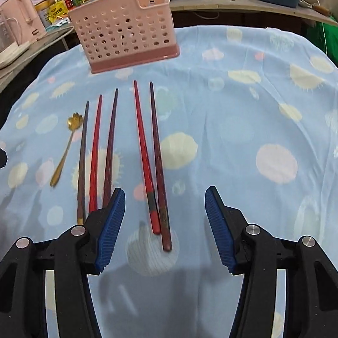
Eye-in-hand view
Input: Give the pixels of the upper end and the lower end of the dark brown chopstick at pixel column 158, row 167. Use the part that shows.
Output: column 151, row 82 and column 167, row 251
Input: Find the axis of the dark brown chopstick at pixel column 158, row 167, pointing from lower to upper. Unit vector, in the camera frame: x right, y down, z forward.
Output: x=-0.11, y=-0.83, z=0.54
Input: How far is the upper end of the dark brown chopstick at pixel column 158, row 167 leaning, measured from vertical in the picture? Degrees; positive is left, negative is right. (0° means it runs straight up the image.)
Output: 6
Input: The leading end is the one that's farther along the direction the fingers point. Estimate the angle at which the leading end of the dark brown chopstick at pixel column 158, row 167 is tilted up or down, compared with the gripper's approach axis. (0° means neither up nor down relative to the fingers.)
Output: up by 35°
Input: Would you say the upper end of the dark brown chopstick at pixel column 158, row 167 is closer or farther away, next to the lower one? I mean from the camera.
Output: farther away
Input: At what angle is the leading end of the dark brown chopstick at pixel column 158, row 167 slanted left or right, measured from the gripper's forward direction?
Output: left by 7°
